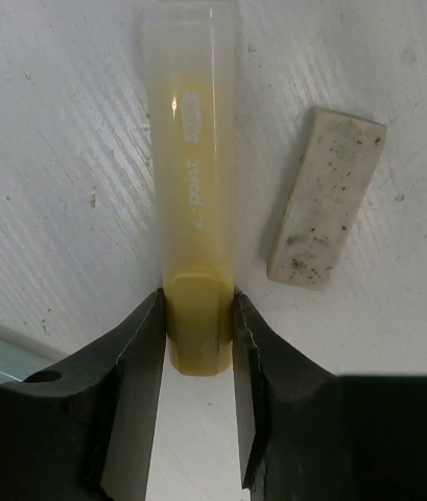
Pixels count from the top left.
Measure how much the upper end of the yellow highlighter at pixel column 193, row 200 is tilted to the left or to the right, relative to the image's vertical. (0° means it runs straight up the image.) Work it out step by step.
Ends: upper column 182, row 2; lower column 203, row 376
Result: Left by 3°.

